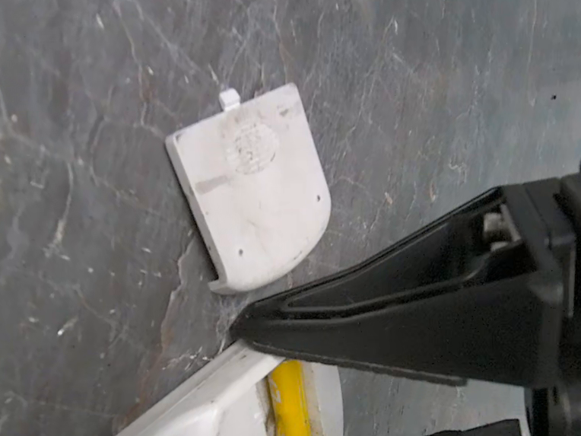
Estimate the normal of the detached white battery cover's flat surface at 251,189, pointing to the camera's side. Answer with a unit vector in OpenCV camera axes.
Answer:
x=0.74, y=-0.15, z=-0.66
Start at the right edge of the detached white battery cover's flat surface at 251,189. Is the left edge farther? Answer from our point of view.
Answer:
no
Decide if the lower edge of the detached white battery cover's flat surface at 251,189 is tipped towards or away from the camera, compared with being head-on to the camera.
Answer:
towards the camera
